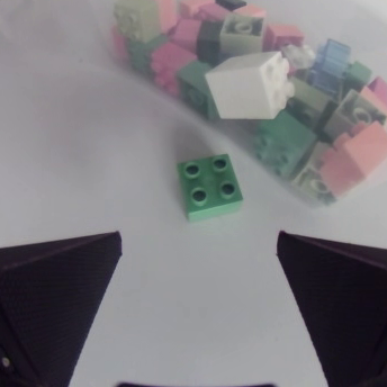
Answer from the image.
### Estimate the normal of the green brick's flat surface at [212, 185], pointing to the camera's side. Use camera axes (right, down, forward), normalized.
[-0.03, -0.36, -0.93]

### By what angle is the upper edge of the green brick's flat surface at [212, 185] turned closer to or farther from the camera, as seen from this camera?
23° farther from the camera

